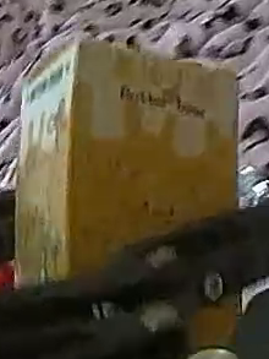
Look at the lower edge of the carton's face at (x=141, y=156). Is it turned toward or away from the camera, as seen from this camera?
Toward
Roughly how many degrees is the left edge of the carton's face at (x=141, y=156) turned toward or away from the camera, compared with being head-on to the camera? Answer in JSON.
{"direction": "toward", "degrees": 26}
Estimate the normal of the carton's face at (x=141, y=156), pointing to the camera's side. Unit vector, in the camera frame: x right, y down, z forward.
x=0.42, y=-0.11, z=-0.90
